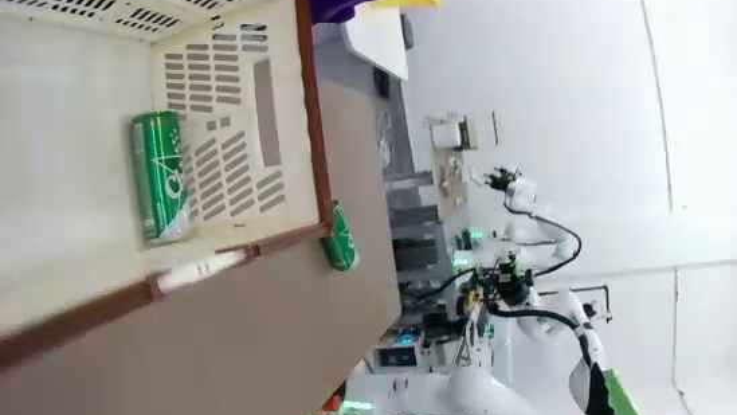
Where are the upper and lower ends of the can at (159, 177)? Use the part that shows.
(151, 112) and (170, 241)
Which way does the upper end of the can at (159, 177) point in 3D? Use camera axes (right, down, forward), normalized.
x=-0.15, y=-0.99, z=-0.05
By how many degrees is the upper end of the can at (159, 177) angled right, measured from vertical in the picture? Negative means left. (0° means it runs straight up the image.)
-8
